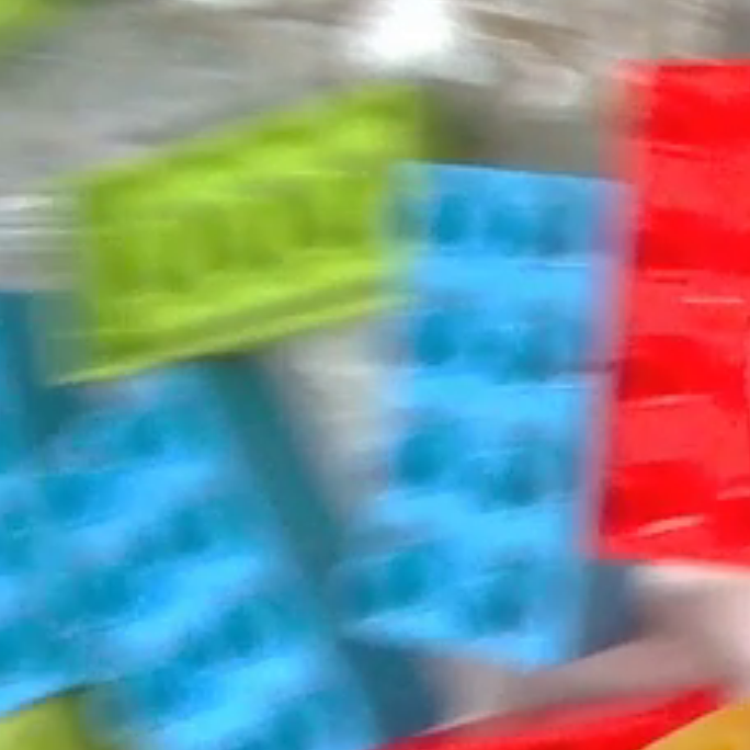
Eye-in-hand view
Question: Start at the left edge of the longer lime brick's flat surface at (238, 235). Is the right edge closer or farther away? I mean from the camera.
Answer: closer

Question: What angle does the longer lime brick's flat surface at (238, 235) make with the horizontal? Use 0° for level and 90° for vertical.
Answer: 3 degrees

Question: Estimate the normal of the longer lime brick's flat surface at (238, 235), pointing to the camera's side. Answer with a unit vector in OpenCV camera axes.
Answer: [-0.66, 0.04, -0.75]

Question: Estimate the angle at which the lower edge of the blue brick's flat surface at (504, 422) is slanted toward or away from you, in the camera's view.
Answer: away by 3 degrees

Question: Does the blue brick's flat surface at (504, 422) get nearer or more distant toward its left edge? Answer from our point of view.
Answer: more distant

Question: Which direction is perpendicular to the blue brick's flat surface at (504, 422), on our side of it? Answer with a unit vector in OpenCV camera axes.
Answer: [-0.67, 0.00, -0.75]

